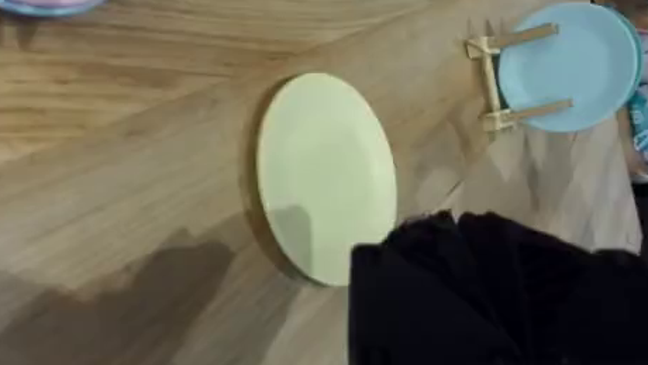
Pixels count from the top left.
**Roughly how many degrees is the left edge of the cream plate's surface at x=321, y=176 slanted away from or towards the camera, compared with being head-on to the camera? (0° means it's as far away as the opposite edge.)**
50° towards

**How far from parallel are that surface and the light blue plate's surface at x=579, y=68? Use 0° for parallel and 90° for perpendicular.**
81°

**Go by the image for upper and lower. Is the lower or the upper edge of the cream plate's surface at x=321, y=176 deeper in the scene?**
upper

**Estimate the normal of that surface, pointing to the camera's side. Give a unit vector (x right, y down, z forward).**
x=0.76, y=-0.11, z=-0.64

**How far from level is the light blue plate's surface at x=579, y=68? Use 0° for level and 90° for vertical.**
81°

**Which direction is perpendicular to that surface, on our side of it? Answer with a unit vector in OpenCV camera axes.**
x=-0.50, y=0.16, z=-0.85

